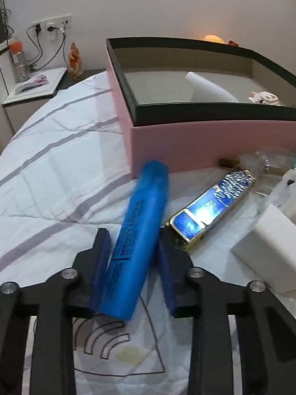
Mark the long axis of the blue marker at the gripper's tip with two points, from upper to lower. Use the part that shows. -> (159, 162) and (113, 316)
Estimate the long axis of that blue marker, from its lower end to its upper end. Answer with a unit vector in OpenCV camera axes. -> [0.23, -0.82, 0.52]
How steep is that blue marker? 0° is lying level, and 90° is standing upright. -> 4°
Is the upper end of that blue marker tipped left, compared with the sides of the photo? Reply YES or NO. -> NO
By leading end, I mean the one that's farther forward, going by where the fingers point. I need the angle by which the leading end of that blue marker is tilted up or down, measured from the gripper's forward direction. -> up by 40°
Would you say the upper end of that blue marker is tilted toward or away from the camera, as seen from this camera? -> away
